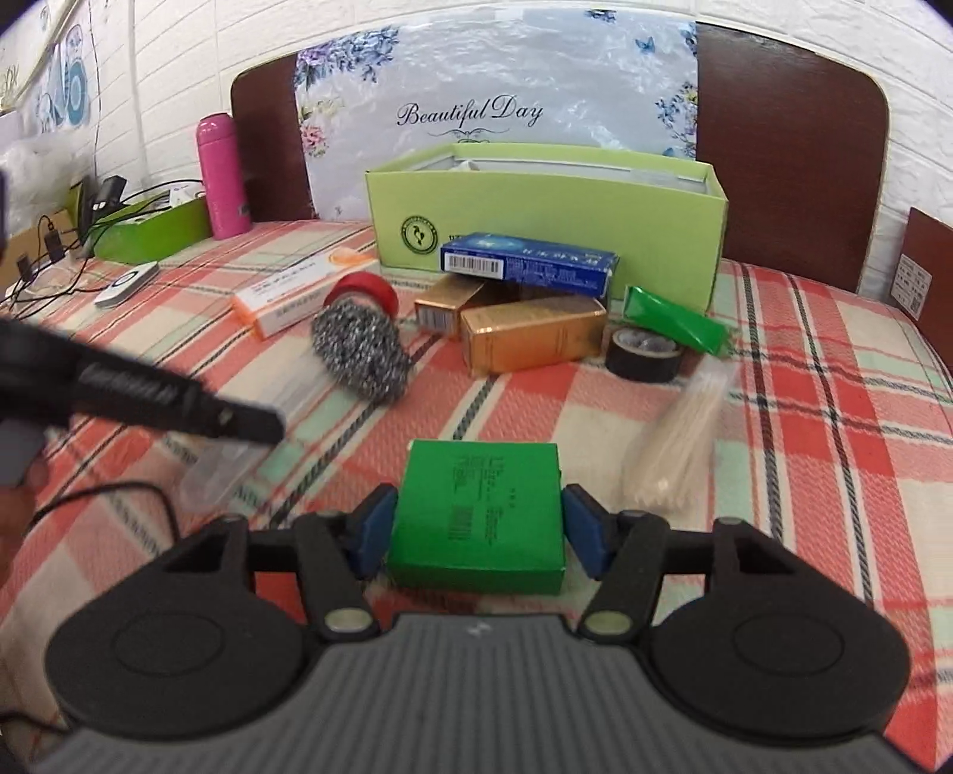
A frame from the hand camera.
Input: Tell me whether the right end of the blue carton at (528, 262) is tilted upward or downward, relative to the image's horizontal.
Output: downward
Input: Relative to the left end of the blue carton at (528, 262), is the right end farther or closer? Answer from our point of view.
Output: closer
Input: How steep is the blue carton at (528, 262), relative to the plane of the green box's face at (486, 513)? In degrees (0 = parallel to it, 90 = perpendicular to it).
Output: 1 degree
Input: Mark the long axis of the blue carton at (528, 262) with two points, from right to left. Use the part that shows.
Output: (614, 278) and (440, 250)
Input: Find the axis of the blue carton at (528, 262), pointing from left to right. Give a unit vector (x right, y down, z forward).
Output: (0.91, 0.24, -0.35)
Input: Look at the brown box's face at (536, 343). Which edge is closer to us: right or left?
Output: the left edge
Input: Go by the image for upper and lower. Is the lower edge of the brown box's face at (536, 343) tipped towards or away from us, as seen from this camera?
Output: away from us
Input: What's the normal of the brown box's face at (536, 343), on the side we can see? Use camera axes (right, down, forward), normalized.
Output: (0.26, 0.54, -0.80)
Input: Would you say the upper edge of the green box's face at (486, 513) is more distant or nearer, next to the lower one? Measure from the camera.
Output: more distant
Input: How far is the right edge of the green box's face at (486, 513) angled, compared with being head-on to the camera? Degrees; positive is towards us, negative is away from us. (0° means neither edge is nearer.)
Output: 2
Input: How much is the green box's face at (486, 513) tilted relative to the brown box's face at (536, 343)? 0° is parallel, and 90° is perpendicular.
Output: 83 degrees
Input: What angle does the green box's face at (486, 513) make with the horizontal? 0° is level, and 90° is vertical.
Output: 4 degrees
